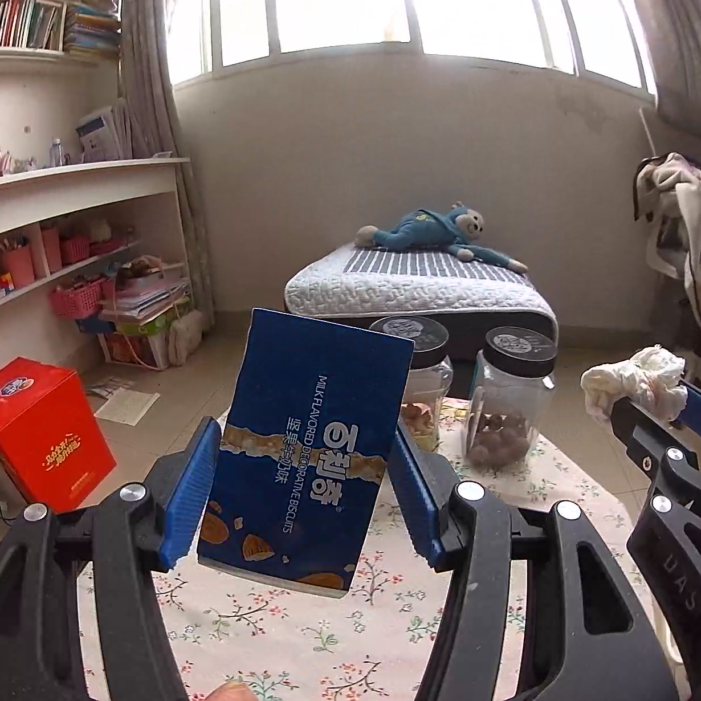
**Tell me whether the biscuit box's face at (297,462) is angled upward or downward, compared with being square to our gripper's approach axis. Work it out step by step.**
Normal (right, down, forward): [0.07, -0.14, -0.99]
Fingers: [-0.14, -0.30, 0.94]
Result: upward

